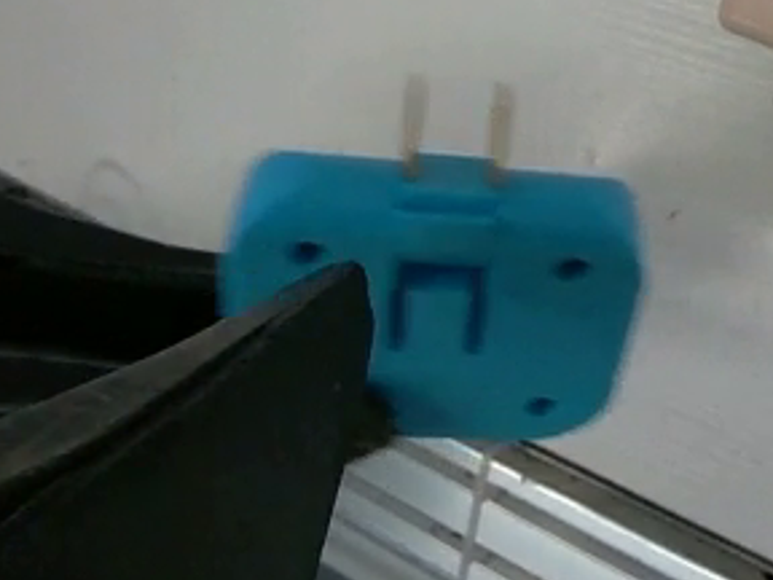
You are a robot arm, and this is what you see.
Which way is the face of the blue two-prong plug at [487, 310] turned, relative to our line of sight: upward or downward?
down
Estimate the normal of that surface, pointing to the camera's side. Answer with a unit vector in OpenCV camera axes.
[-0.08, 0.67, -0.74]
